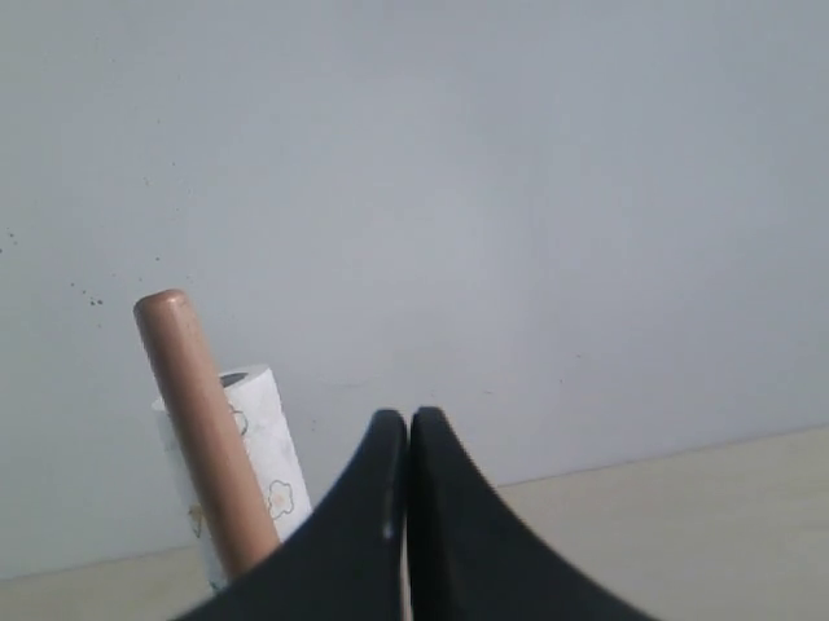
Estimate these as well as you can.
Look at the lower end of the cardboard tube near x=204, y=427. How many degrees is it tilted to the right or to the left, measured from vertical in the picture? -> To the right by 20 deg
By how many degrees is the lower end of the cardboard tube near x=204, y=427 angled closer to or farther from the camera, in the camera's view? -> Farther from the camera by 10 deg
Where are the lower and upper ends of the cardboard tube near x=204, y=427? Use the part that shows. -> x=256, y=566 and x=154, y=294
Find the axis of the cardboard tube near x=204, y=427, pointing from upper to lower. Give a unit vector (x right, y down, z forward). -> [0.33, 0.94, 0.11]
